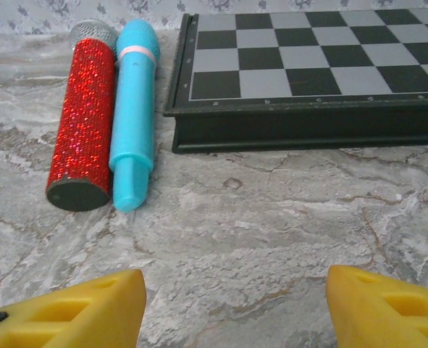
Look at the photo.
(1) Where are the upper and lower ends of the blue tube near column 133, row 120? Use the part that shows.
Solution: column 139, row 20 and column 129, row 212
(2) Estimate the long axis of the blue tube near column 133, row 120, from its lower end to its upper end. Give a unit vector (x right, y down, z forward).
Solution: [-0.12, -0.82, 0.57]
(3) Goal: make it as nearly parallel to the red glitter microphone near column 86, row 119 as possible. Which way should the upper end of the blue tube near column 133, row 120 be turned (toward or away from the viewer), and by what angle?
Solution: Turn it 3 degrees away from the viewer.
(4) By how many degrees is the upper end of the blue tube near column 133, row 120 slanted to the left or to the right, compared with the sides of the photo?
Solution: 3 degrees right.
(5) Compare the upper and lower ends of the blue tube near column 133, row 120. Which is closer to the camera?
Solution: Lower.
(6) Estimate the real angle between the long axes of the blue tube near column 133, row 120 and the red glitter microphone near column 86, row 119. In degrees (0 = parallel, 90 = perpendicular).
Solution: 4 degrees.
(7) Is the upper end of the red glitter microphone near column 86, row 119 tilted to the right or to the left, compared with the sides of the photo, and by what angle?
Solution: 6 degrees right.
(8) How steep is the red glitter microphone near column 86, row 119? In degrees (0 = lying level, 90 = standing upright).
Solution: 3 degrees.
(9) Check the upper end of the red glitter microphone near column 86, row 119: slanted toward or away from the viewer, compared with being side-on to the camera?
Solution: Away.
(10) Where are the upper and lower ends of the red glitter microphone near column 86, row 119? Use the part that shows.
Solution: column 97, row 20 and column 77, row 211
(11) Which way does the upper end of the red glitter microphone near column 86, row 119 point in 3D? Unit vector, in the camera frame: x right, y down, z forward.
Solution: [-0.19, -0.79, 0.59]
